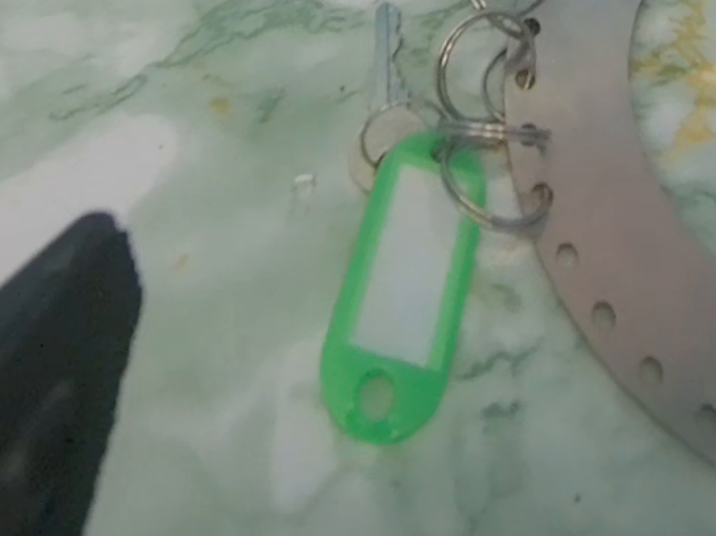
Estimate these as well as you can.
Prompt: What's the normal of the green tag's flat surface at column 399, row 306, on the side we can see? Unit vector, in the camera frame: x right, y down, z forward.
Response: x=-0.09, y=-0.29, z=-0.95

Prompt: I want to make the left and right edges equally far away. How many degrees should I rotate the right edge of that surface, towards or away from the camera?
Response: turn it away from the camera by 3 degrees

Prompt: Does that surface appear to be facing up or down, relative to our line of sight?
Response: up

